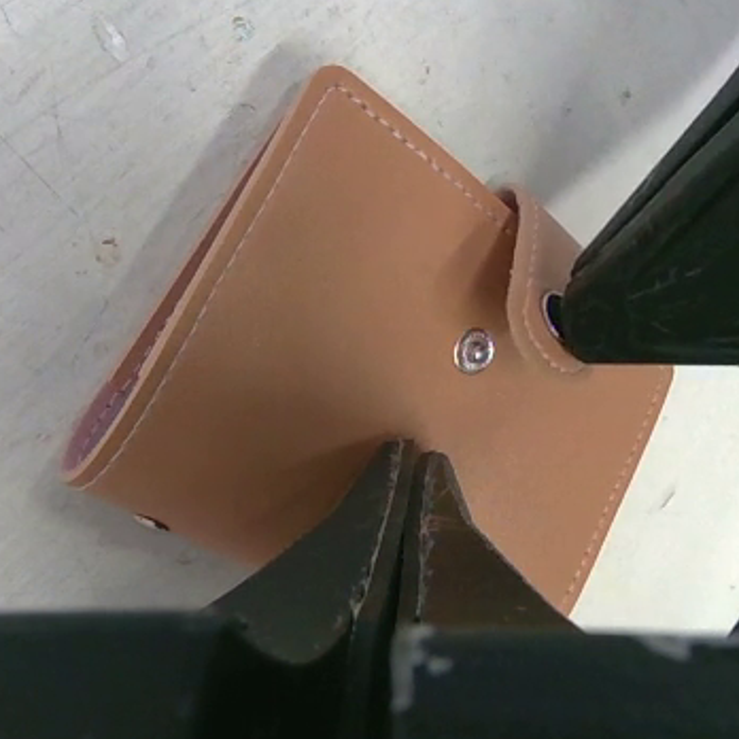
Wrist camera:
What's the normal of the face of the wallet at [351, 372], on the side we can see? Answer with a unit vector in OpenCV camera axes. x=0.45, y=0.15, z=-0.88
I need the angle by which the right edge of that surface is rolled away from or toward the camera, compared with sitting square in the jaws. 33 degrees away from the camera.
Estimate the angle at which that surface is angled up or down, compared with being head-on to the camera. 10 degrees down.
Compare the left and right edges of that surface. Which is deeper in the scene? The right edge.
